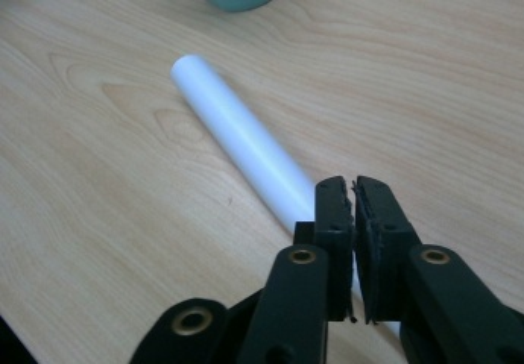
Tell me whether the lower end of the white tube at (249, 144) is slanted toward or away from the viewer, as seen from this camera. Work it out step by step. Ends: lower (310, 221); upper (179, 58)
Axis, upper to lower (right, down, forward): x=0.53, y=0.70, z=-0.48
Result: Toward
